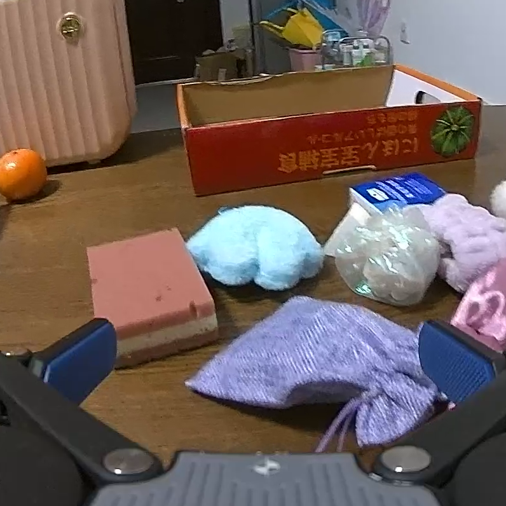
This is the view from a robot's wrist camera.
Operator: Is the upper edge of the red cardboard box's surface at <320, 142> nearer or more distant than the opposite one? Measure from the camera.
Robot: nearer
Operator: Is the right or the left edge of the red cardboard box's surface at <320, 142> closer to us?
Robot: the left edge
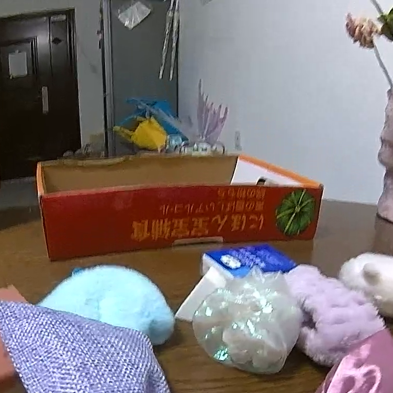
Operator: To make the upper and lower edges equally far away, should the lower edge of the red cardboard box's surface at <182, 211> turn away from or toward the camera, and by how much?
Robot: turn it 20 degrees toward the camera
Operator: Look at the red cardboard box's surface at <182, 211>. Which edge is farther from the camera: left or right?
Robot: the right edge
